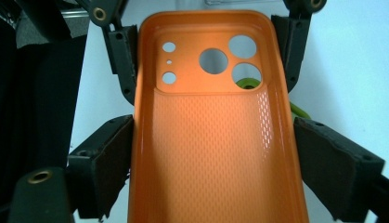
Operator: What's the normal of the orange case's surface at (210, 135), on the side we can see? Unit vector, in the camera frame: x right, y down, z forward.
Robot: x=0.02, y=-0.28, z=-0.96
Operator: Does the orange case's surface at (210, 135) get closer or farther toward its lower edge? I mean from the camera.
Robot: closer
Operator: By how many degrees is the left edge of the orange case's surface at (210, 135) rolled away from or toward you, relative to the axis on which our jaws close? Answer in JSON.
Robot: {"direction": "none", "degrees": 0}
